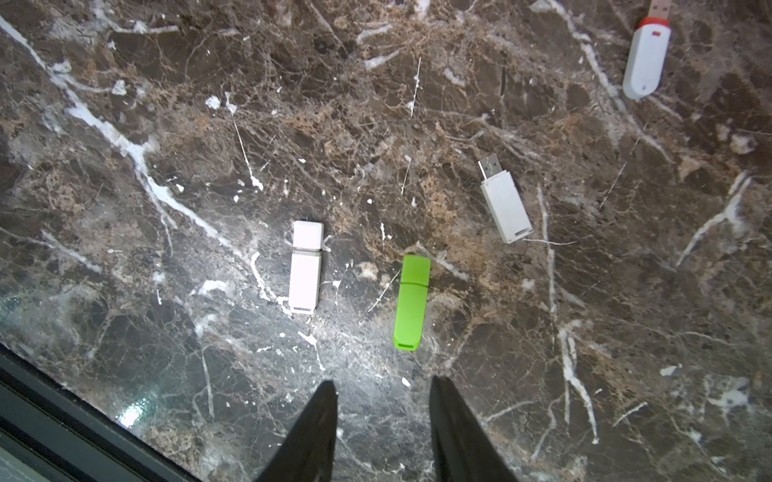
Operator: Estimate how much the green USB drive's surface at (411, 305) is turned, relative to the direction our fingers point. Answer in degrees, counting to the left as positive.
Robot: 1
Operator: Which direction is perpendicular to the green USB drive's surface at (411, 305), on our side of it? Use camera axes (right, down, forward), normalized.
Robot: [-0.02, 0.05, -1.00]
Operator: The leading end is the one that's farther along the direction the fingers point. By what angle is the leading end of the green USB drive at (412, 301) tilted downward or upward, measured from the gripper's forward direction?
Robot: 66° up
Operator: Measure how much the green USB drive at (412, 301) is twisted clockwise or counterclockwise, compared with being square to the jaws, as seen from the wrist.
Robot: 7° CW
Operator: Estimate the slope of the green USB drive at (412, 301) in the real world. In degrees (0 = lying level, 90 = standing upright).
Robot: 1°
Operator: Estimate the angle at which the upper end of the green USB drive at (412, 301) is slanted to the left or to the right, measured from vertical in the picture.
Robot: 6° right
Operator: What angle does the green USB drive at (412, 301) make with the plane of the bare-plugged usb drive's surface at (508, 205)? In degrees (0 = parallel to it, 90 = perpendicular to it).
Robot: 0°
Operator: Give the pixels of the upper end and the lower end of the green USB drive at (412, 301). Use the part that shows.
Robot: (417, 255) and (407, 350)
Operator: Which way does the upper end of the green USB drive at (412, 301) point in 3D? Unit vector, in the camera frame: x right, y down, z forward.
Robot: [0.11, -0.99, -0.06]
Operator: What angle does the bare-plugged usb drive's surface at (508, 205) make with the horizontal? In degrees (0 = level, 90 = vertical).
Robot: 3°
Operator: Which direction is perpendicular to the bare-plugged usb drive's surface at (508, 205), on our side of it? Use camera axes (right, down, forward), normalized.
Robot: [-0.05, 0.05, -1.00]
